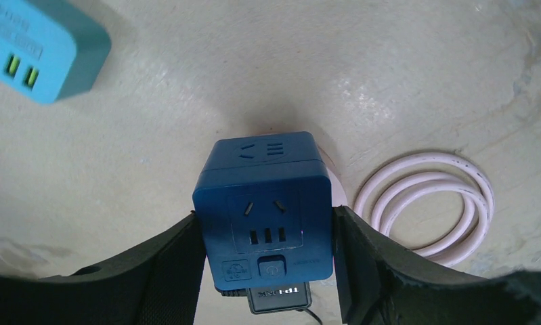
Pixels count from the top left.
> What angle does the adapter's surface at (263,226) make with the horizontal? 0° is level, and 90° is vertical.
7°
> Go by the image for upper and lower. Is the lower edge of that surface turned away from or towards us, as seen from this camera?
away from us
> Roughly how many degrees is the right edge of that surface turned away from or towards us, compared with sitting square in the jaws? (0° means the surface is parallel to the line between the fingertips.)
away from us by 3°
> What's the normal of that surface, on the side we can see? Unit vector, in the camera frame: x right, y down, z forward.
[0.00, 0.36, -0.93]
